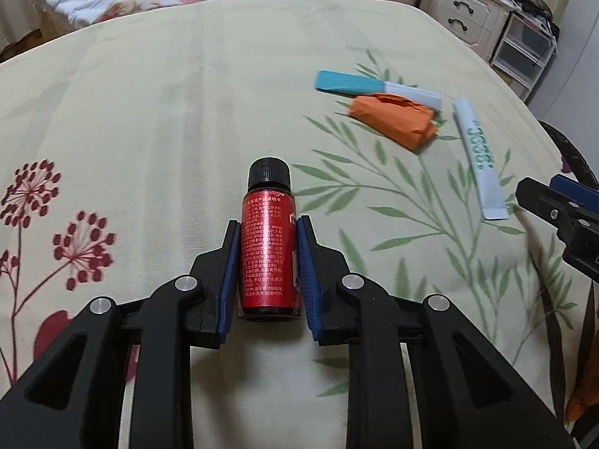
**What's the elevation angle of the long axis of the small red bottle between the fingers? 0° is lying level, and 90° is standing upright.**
3 deg

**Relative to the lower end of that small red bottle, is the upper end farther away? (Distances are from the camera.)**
yes

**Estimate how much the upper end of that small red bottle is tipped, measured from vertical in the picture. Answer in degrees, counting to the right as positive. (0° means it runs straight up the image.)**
-1

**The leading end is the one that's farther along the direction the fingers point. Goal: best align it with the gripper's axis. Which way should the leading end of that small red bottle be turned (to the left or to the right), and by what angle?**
turn it to the right by 1 deg

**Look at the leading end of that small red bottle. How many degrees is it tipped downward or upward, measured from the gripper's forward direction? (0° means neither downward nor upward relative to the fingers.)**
upward by 32 deg

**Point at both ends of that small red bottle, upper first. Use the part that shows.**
(266, 157) and (269, 320)

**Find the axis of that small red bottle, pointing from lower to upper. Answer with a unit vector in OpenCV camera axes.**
(-0.08, -0.87, 0.48)

